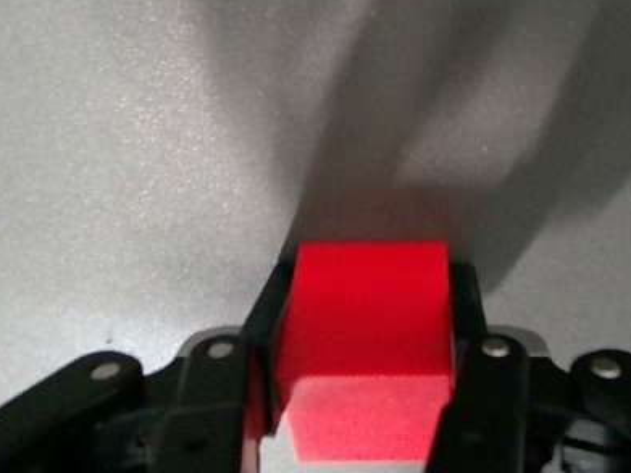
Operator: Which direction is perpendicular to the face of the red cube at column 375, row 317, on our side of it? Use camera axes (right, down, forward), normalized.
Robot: [-0.11, -0.65, -0.75]
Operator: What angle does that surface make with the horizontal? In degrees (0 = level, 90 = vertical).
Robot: 87 degrees
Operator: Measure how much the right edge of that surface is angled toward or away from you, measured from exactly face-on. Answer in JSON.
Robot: {"direction": "toward", "degrees": 3}
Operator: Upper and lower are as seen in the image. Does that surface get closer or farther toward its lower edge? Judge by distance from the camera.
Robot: Closer
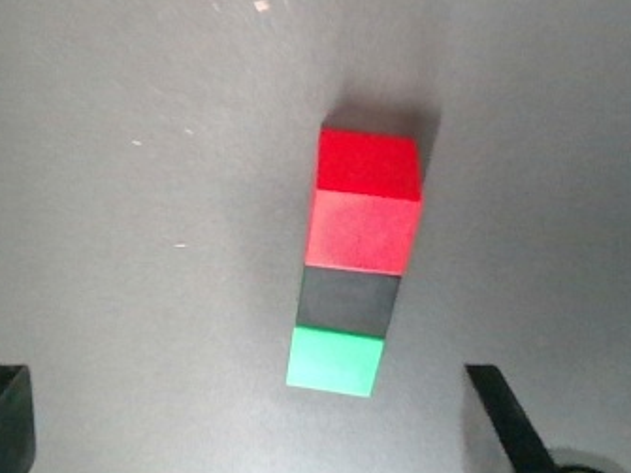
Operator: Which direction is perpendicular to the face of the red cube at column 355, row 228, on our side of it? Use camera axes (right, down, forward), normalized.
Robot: [-0.07, 0.71, -0.70]
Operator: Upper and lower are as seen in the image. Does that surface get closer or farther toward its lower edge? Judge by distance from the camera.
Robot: Farther
